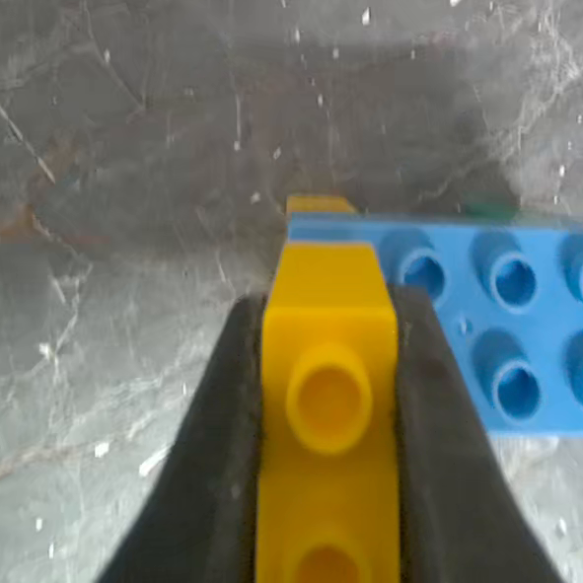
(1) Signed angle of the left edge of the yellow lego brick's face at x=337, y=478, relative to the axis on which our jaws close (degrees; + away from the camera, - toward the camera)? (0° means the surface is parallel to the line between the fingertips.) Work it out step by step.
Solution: Normal (right, down, forward): x=0.02, y=0.17, z=-0.98
Line between the fingertips: x=1.00, y=0.01, z=-0.06
Result: -4
